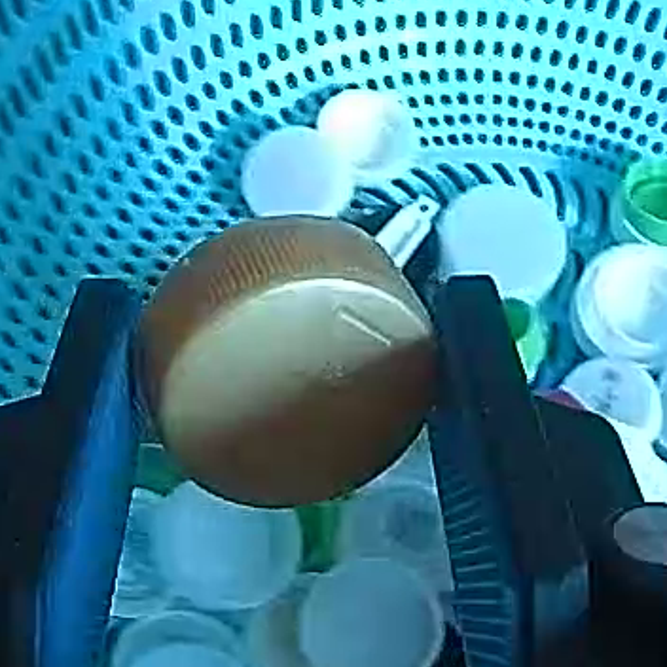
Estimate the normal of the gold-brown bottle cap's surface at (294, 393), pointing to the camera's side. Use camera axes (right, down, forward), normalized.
[0.18, 0.49, -0.86]

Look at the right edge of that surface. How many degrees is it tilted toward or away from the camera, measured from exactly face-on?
10° away from the camera

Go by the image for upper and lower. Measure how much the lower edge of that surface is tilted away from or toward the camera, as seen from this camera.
32° away from the camera

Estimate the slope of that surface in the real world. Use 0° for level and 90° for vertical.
55°

